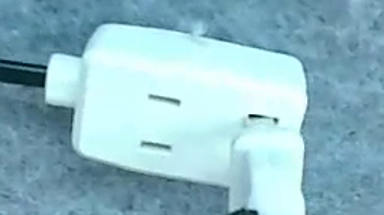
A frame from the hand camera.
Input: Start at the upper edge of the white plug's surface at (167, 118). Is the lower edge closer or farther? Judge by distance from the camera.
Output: farther
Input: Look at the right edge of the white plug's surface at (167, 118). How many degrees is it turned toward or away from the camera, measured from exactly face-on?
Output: 13 degrees toward the camera
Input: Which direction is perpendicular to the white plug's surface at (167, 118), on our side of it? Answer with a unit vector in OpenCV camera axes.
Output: [-0.17, 0.42, -0.89]
